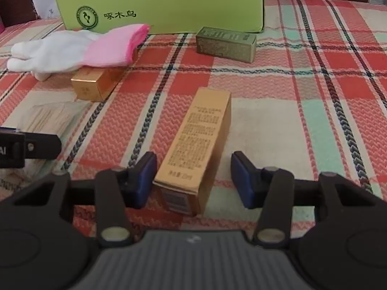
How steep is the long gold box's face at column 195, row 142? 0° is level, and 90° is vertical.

1°

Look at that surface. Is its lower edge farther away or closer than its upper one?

Closer

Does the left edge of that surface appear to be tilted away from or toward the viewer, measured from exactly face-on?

Away from the viewer

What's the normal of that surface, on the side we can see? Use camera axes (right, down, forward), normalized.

[-0.12, -0.64, -0.75]

